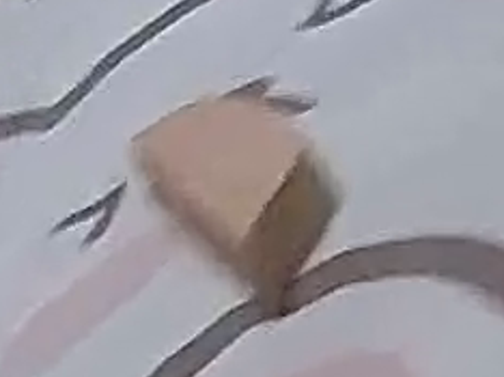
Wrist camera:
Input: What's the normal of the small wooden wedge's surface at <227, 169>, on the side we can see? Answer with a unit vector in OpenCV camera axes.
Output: [-0.47, -0.78, -0.41]
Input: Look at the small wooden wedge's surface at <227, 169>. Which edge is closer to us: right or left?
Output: the right edge
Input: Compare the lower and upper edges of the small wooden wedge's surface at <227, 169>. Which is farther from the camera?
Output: the upper edge
